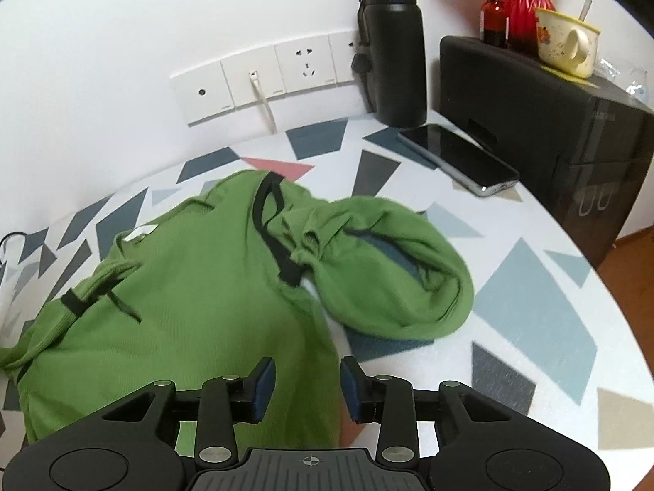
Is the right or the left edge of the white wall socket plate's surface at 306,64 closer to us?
the left edge

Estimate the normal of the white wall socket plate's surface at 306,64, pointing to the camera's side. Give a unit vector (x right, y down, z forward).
[0.20, 0.64, -0.74]

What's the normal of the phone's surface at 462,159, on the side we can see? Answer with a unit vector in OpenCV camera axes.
[-0.16, -0.70, -0.69]

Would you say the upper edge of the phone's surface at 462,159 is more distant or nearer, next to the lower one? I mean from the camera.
more distant

